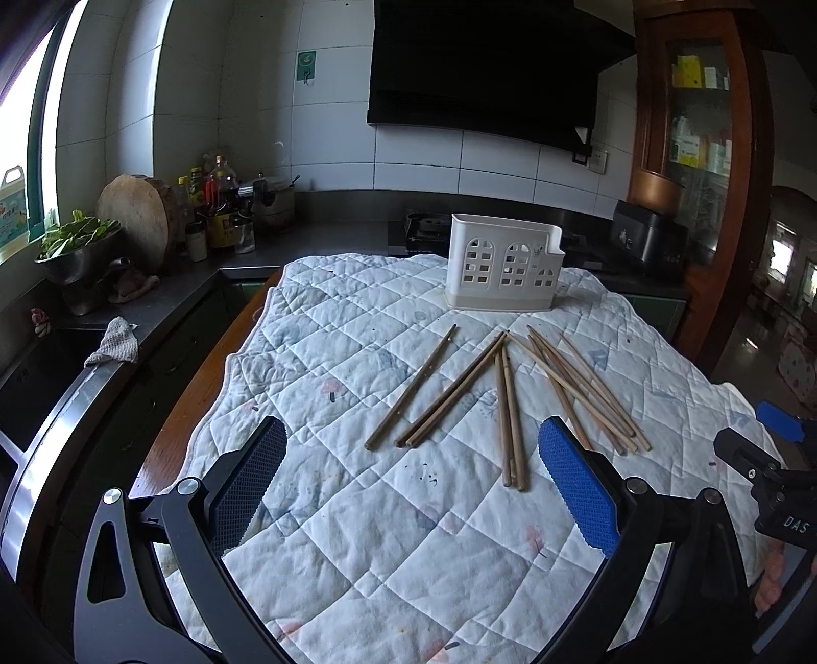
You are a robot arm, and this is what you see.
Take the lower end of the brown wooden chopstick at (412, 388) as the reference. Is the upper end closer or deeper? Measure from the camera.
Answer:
deeper
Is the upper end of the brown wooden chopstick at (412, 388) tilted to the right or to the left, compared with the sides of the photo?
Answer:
to the right
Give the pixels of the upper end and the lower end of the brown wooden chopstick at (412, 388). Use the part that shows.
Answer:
(456, 325) and (366, 449)
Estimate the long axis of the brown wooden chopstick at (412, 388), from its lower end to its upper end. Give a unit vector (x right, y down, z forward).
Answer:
[0.43, -0.46, 0.78]
